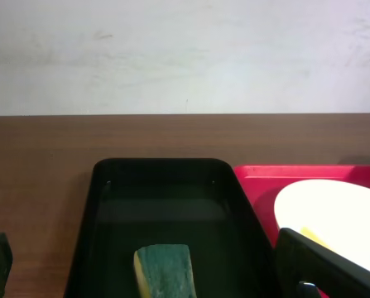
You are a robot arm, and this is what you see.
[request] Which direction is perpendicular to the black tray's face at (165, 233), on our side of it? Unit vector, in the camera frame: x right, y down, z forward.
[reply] x=0.09, y=-0.86, z=-0.50
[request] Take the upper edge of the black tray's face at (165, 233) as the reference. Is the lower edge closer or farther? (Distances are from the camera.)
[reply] closer
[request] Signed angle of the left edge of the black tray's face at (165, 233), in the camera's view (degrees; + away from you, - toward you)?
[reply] -5
